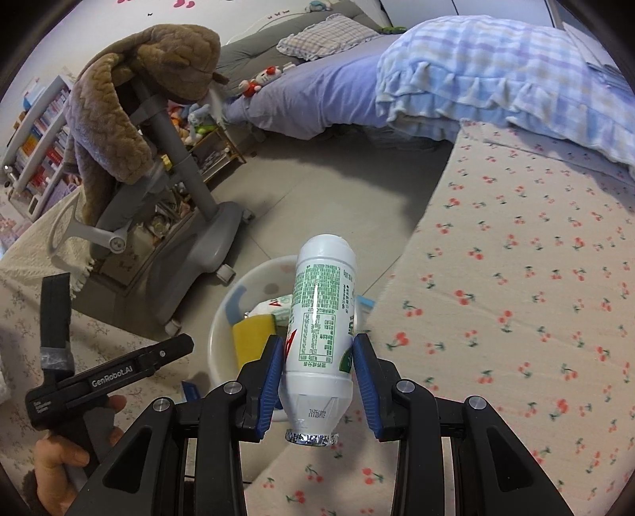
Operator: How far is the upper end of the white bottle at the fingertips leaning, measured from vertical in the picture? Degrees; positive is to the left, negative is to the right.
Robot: -5
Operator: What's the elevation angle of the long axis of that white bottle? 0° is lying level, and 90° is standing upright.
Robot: 2 degrees
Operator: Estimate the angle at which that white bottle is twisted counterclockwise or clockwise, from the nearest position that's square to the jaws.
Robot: 6 degrees clockwise
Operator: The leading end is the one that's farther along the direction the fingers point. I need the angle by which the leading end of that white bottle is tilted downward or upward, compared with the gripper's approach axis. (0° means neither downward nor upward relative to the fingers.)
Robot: 46 degrees upward
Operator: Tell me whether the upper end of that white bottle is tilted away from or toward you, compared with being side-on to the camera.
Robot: Away from me
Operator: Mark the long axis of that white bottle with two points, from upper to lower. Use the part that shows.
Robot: (328, 234) and (310, 445)
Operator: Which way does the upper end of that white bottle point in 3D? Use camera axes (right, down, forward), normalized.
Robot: [0.09, -0.83, 0.56]
